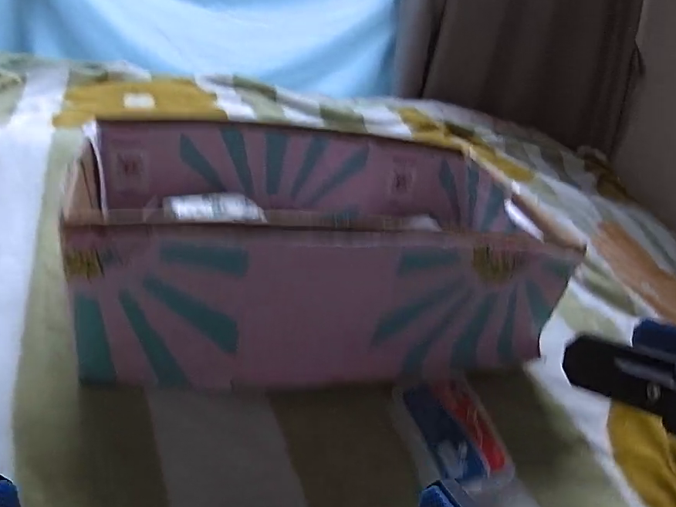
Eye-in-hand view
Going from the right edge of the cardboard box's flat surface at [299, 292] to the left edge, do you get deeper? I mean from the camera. no
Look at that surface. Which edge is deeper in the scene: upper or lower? the lower edge
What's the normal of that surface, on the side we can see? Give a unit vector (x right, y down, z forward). x=0.32, y=0.52, z=-0.79
